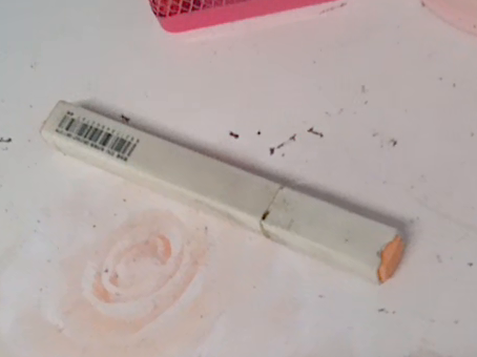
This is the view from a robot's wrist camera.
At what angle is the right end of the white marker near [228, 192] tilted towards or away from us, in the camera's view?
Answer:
Towards by 35°.
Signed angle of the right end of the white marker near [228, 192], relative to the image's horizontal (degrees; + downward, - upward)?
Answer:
22
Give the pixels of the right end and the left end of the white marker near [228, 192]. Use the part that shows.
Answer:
[400, 262] and [45, 117]
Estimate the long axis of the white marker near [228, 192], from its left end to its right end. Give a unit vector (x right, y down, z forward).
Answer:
[0.80, 0.28, -0.53]
